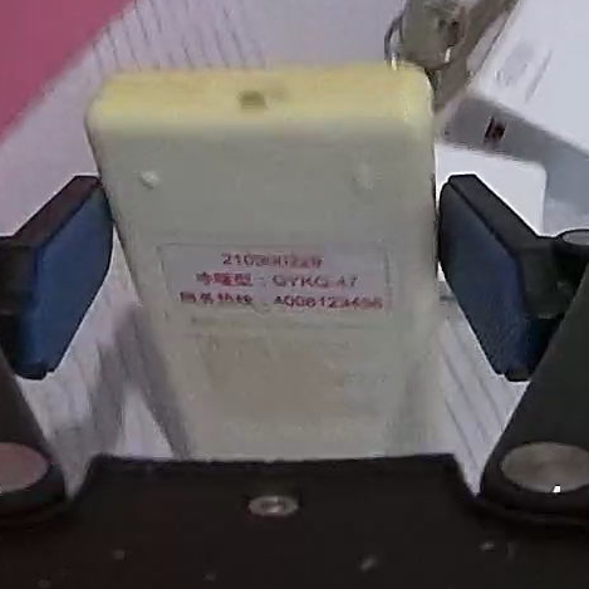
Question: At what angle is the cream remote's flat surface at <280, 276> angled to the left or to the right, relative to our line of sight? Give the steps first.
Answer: Normal (right, down, forward): x=-0.08, y=0.70, z=-0.71
Result: to the left by 7 degrees

